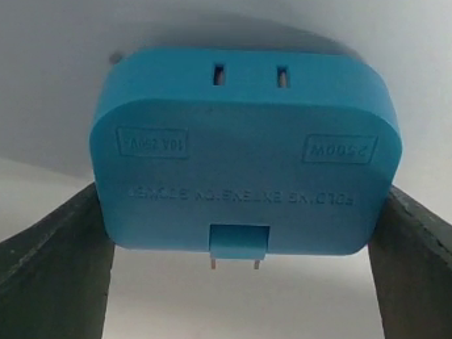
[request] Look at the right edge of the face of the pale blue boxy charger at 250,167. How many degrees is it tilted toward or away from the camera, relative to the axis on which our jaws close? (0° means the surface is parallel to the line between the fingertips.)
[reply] Away from the camera by 1°
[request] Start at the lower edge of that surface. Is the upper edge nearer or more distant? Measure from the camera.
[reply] Nearer
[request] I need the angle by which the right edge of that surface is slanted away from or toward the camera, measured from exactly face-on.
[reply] Away from the camera by 2°
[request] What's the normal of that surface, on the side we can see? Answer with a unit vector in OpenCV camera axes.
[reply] [0.00, 0.69, -0.72]
